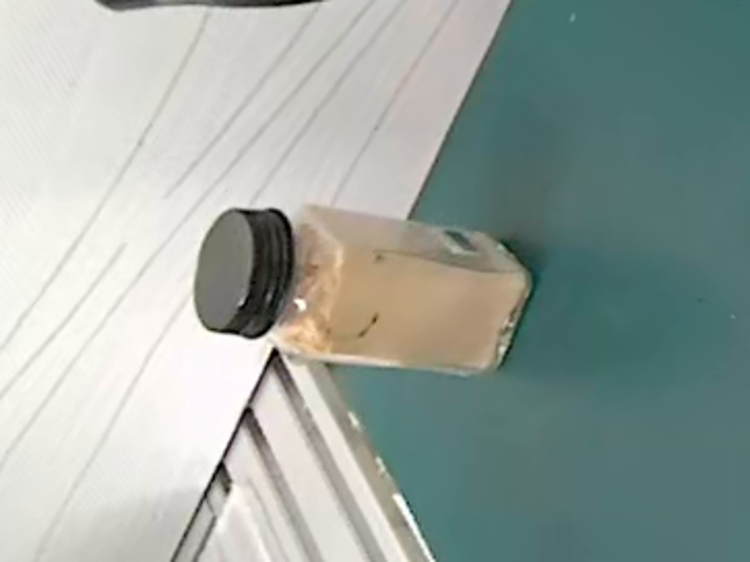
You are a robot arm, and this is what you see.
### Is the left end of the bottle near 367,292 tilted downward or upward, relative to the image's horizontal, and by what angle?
11 degrees up

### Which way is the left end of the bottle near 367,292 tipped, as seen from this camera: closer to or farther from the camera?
Closer

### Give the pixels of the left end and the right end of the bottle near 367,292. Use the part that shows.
197,258 and 524,322

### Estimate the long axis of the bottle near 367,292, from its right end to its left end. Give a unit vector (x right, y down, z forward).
(-0.88, -0.21, -0.42)

